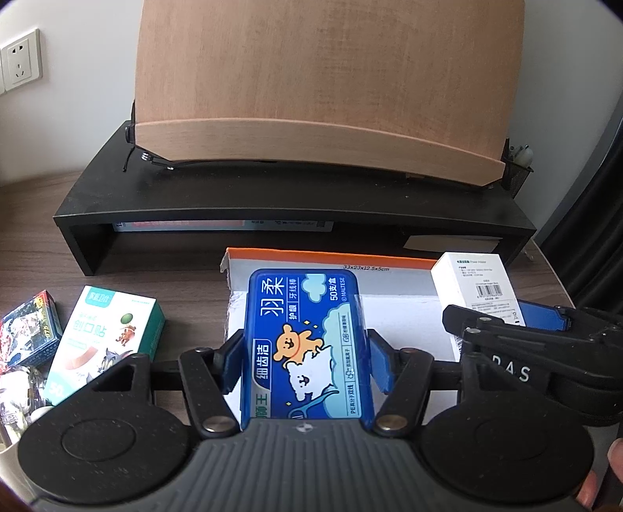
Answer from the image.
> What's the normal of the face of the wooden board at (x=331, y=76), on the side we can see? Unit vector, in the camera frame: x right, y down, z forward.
x=0.18, y=0.53, z=-0.83
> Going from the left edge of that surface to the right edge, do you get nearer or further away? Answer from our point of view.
Further away
